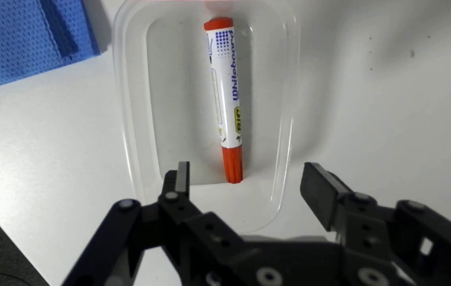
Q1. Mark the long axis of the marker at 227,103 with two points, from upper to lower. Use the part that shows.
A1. 219,17 and 234,183

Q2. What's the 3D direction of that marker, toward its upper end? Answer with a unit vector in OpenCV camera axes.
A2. (-0.09, -0.92, -0.39)

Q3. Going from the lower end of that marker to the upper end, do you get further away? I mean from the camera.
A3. no

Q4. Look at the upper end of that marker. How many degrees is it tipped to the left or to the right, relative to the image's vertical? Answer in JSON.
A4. {"direction": "left", "degrees": 5}

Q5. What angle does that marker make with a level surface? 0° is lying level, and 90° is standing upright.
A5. 0 degrees

